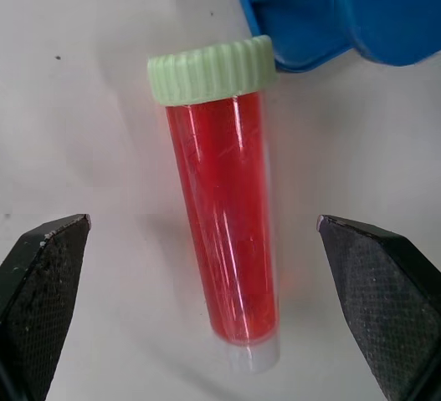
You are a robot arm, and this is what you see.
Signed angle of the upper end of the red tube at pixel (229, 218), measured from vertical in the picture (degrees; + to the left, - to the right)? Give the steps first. Ends: upper (214, 98); lower (244, 345)
Result: 7
